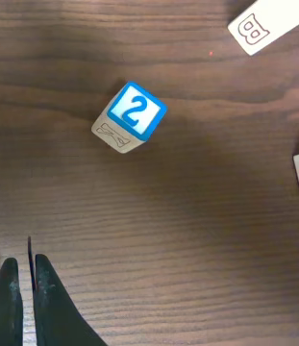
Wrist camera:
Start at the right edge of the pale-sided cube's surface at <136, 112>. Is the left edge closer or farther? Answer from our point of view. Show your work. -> Normal (right, down, forward): (0.45, -0.19, -0.87)
Result: closer
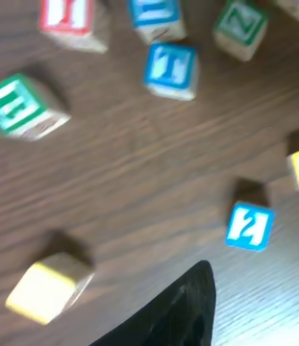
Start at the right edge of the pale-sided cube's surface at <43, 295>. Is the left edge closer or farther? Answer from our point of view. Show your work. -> Normal (right, down, forward): (-0.27, 0.03, -0.96)
Result: farther
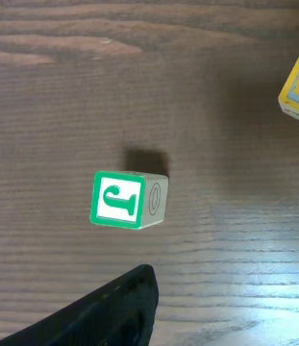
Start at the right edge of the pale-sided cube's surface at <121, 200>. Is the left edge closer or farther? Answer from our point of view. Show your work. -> Normal (right, down, forward): (-0.43, 0.00, -0.90)
Result: farther
